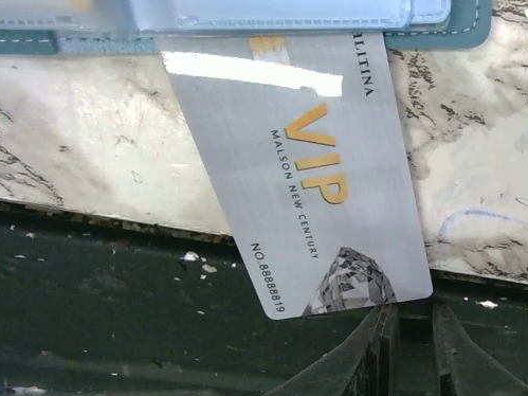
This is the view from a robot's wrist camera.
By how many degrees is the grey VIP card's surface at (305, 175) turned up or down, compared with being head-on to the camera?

Down by 17°.

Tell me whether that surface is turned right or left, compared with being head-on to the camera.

Left.

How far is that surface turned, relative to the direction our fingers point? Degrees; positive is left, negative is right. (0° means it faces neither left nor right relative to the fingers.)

-3

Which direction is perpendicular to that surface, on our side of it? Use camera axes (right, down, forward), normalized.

(-0.28, 0.33, -0.90)

